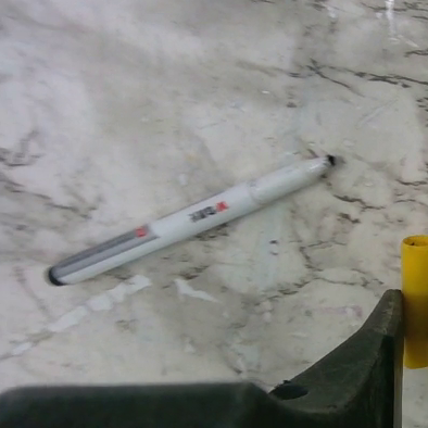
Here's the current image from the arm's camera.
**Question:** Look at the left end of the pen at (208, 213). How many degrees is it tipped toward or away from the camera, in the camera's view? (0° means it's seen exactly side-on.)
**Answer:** away from the camera by 41°

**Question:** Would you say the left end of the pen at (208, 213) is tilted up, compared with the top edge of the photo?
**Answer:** no

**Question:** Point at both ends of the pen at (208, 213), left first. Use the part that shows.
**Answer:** (49, 280) and (336, 160)

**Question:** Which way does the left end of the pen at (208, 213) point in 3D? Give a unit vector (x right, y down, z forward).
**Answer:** (-0.72, 0.34, 0.60)

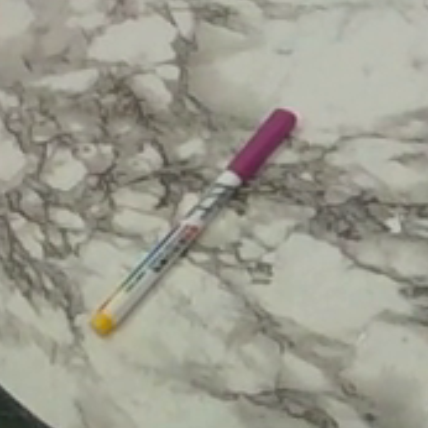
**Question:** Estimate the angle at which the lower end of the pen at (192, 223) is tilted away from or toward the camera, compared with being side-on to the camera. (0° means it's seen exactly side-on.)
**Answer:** toward the camera by 17°

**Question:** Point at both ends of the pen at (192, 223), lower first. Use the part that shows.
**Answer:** (95, 330) and (291, 113)

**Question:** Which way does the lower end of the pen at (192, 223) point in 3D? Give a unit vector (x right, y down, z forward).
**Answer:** (-0.62, 0.72, -0.31)

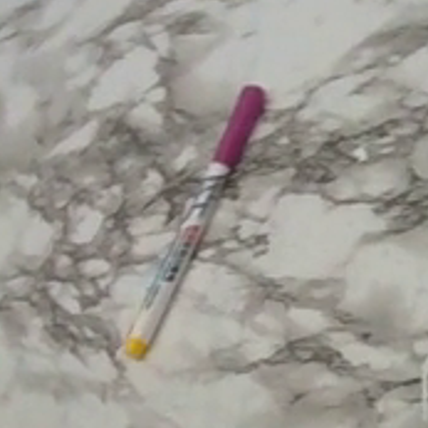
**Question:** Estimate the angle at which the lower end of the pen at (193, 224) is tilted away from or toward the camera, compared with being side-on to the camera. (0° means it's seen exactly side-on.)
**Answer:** toward the camera by 12°

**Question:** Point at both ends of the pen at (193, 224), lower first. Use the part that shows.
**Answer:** (129, 356) and (259, 88)

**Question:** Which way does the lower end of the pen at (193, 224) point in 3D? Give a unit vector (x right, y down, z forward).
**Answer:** (-0.43, 0.88, -0.23)

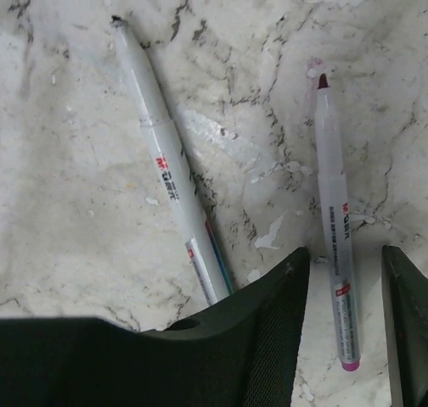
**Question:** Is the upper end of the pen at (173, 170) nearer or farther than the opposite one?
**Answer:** nearer

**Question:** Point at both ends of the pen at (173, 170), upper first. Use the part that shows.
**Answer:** (118, 16) and (221, 301)

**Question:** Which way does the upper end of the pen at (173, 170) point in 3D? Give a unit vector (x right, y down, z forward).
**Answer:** (-0.27, -0.89, -0.36)

